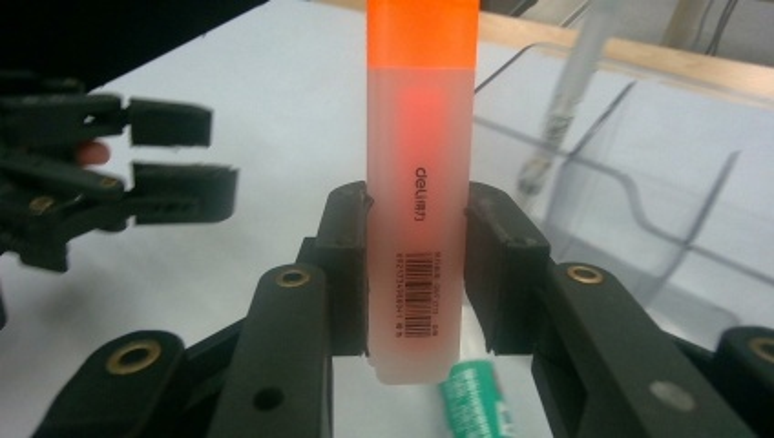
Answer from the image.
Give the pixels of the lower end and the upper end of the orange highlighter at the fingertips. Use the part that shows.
(408, 384) and (426, 0)
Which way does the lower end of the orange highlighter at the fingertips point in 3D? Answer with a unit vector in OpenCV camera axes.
(-0.03, 0.98, 0.18)
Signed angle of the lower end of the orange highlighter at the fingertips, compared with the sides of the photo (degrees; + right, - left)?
-3
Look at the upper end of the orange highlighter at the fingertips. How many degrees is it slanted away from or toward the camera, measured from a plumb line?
39° away
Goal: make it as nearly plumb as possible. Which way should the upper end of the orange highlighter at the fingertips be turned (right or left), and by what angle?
turn it 8° left
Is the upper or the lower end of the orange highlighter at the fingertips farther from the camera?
lower
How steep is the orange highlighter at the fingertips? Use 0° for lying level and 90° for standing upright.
51°
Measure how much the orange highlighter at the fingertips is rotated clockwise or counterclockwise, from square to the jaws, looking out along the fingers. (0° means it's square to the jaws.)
1° clockwise
